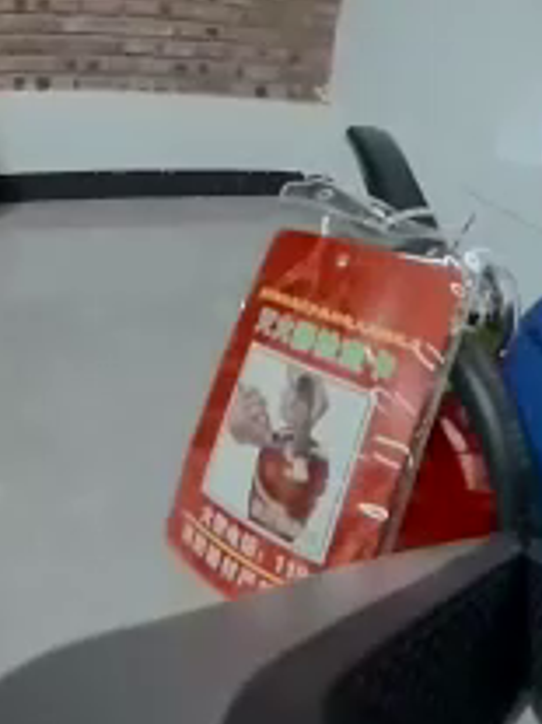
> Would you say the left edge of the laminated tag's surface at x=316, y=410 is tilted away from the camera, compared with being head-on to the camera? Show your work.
Normal (right, down, forward): (-0.65, -0.12, -0.75)
Result: yes
